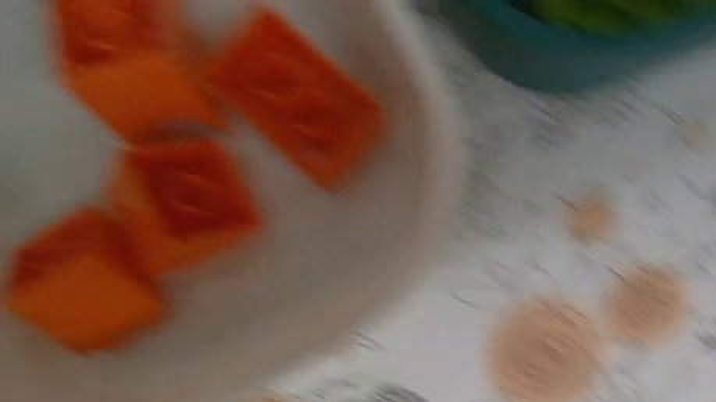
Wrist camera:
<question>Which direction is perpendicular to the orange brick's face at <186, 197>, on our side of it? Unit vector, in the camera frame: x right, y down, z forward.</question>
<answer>x=0.39, y=-0.34, z=-0.85</answer>
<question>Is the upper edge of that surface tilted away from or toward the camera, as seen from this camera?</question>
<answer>Away from the camera.</answer>
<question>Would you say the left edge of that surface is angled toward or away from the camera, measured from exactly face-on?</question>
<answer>Toward the camera.</answer>
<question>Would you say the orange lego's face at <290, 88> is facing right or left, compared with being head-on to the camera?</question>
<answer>Left.</answer>
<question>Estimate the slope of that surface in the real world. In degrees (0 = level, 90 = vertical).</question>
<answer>6 degrees.</answer>
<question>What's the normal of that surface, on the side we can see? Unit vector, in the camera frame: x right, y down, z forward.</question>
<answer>x=-0.22, y=-0.10, z=-0.97</answer>
